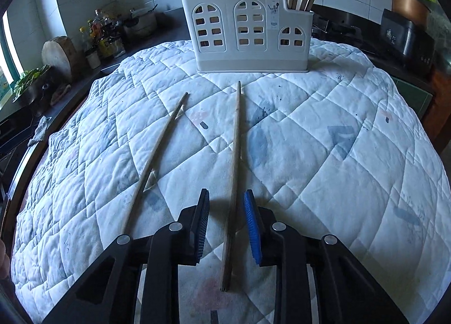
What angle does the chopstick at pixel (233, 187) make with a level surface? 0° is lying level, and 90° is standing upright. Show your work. Ends: upper (239, 81); lower (225, 291)
Axis, lower to upper (right, down, forward): x=0.08, y=-0.83, z=0.55
Up: x=-0.12, y=-0.56, z=-0.82
Result: 1°
